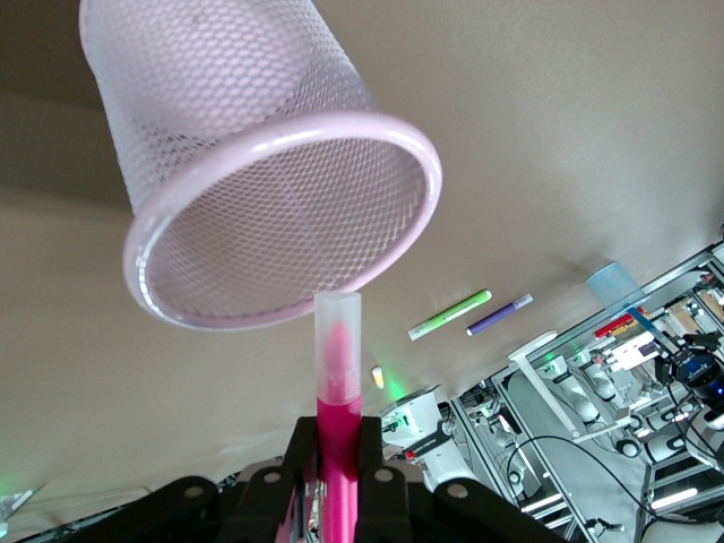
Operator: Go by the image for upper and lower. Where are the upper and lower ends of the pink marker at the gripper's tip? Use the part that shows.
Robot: (339, 293) and (337, 542)
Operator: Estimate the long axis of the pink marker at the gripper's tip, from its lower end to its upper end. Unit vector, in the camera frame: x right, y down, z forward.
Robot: x=0.01, y=-1.00, z=-0.08
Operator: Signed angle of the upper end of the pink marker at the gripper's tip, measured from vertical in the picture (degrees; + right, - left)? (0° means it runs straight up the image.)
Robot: 0
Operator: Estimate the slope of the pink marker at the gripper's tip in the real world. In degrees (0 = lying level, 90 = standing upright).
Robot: 50 deg
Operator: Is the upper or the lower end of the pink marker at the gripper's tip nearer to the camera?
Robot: The upper end
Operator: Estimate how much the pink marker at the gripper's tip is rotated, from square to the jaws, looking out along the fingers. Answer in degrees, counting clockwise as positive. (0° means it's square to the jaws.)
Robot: 2
